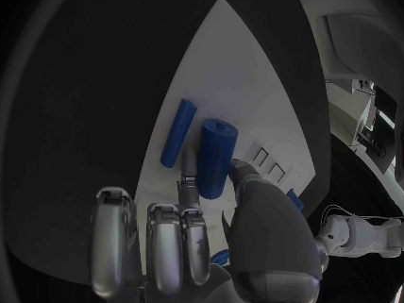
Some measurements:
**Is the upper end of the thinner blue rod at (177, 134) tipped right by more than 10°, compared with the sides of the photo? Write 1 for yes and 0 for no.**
1

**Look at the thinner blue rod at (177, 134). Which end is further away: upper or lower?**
lower

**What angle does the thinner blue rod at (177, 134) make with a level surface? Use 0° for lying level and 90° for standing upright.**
1°

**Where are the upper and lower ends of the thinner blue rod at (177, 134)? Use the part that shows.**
(191, 102) and (165, 166)

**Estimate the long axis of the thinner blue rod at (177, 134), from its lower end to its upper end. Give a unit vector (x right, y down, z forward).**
(0.50, -0.82, -0.28)

